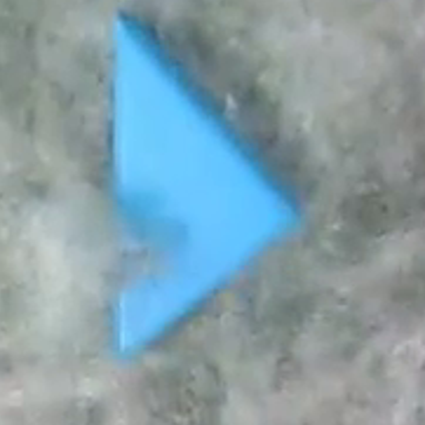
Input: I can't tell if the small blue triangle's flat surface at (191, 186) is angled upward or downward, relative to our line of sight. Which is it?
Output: Down
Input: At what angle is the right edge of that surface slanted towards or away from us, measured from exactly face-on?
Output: Towards by 8 deg
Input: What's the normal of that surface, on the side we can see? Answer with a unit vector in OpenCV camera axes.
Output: x=-0.12, y=0.28, z=-0.95
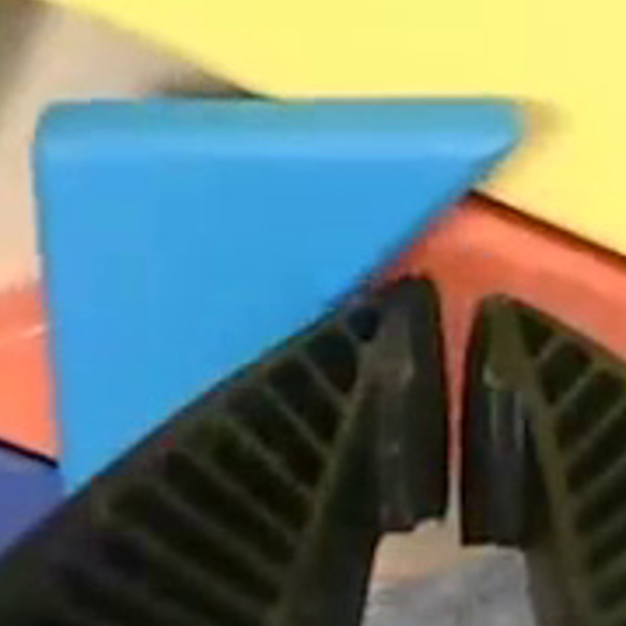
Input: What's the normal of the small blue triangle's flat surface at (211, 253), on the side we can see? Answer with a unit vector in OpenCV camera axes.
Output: x=-0.08, y=0.47, z=-0.88
